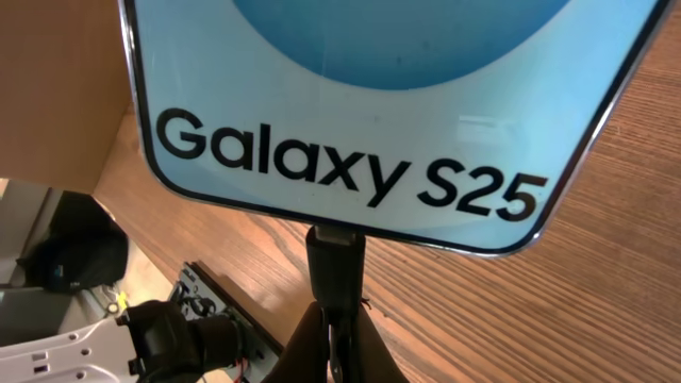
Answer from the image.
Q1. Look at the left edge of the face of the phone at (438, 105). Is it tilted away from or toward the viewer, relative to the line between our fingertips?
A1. Away.

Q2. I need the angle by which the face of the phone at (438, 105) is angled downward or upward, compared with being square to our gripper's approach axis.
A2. Down by 3 degrees.

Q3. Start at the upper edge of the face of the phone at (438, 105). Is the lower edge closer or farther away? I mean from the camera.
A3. Farther away.

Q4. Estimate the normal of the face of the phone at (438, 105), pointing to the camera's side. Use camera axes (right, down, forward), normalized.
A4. x=-0.14, y=0.46, z=-0.88

